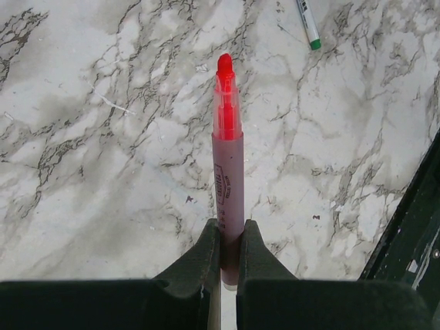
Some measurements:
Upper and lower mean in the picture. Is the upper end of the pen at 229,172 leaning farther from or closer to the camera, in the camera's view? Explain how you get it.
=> Ends: upper 226,54; lower 231,286
Axis, lower to upper (right, down, forward): x=-0.03, y=-0.89, z=-0.46
Result: closer to the camera
